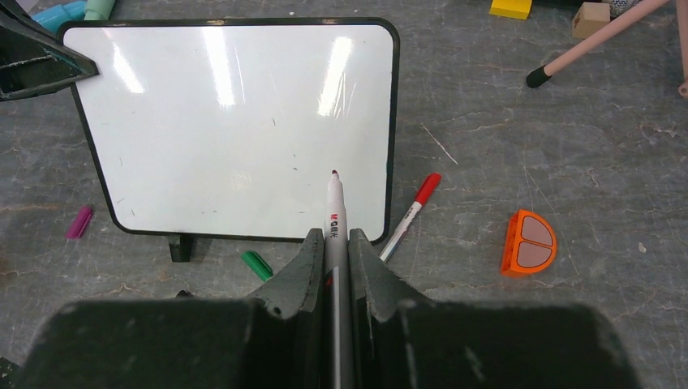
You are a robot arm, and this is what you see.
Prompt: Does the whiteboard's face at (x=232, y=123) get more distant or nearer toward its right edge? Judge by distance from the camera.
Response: nearer

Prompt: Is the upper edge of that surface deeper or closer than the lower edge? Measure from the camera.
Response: closer

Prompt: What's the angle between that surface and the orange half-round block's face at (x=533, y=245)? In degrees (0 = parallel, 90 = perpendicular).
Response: 44°

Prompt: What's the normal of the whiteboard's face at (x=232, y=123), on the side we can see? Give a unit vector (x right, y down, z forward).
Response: x=-0.09, y=0.39, z=-0.92

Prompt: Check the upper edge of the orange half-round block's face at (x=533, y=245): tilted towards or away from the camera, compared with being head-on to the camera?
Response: away

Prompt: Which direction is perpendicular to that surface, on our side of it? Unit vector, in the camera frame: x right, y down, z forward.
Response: x=-0.09, y=-0.37, z=-0.93

